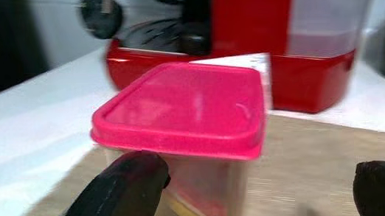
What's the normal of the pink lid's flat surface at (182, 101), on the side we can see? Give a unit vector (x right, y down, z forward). x=-0.03, y=-0.92, z=-0.40
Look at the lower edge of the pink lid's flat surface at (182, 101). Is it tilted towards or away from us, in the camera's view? Towards us.
